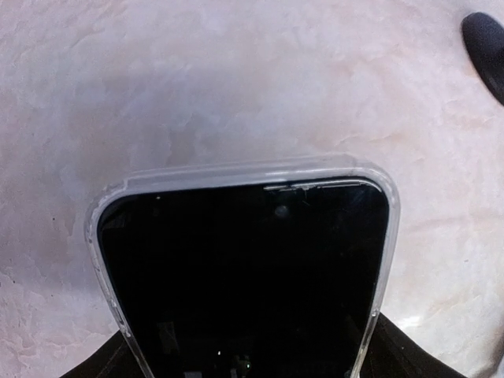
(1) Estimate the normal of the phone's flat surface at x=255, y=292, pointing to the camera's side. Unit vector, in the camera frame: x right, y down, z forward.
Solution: (0.08, 0.18, -0.98)
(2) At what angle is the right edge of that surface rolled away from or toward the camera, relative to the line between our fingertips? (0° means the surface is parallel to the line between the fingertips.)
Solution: Away by 5°
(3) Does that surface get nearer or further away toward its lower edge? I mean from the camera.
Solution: Further away
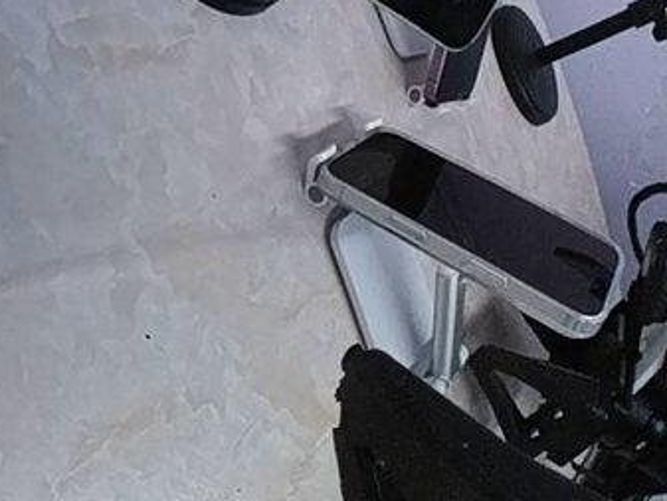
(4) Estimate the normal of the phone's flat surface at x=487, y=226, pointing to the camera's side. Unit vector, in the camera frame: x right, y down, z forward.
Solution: (0.20, -0.75, -0.63)
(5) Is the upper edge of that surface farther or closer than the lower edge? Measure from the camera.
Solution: Farther
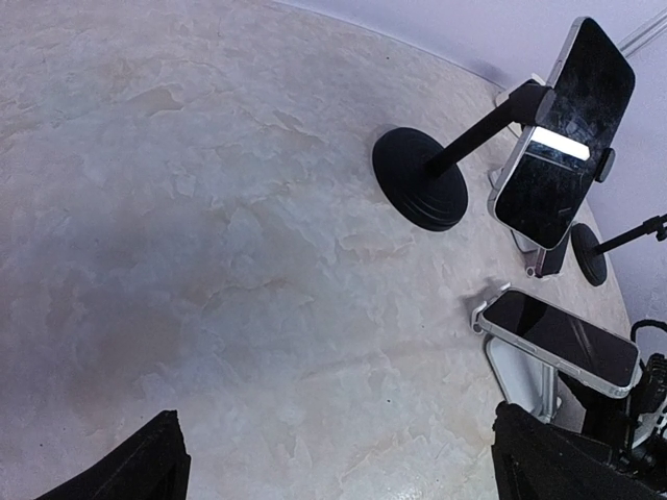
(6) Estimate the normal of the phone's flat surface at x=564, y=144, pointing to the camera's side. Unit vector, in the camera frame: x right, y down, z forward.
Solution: (0.18, 0.42, -0.89)
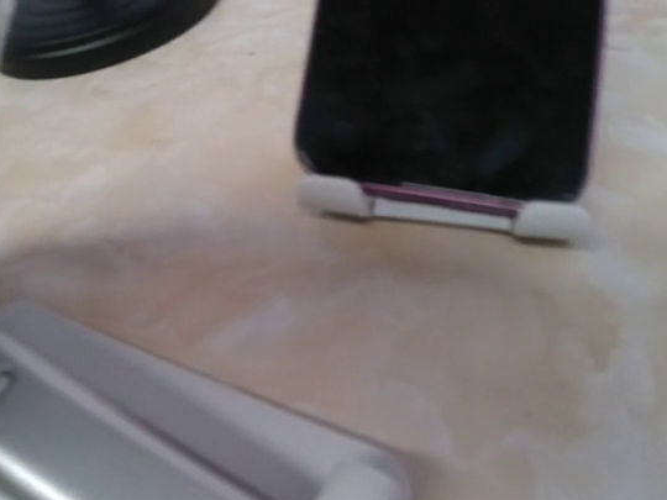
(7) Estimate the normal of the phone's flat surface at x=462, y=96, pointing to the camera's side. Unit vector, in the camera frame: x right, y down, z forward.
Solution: (-0.20, -0.08, -0.98)
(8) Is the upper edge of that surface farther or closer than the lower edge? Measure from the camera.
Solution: Farther
